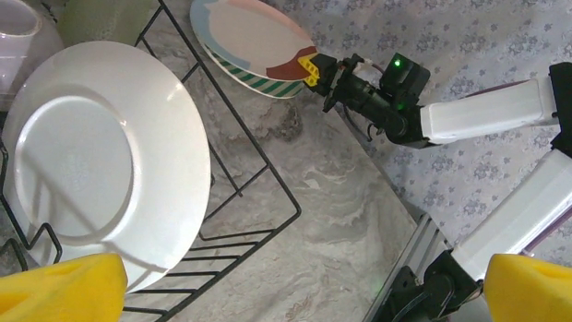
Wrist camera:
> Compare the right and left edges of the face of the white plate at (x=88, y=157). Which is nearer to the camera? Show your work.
Normal (right, down, forward): (-0.31, 0.05, -0.95)
Result: the right edge
